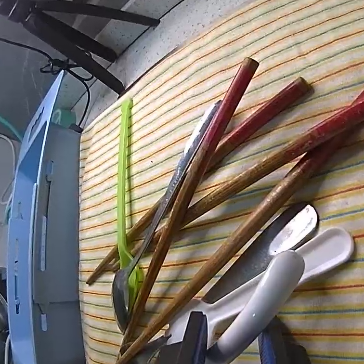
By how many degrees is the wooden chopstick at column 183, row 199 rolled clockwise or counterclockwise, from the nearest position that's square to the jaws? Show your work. Ends: lower column 124, row 346; upper column 252, row 59
Axis, upper to lower (right, down, forward): (-0.38, 0.88, 0.29)
Fingers: (0.16, -0.05, 0.99)
Result: CW by 26°.
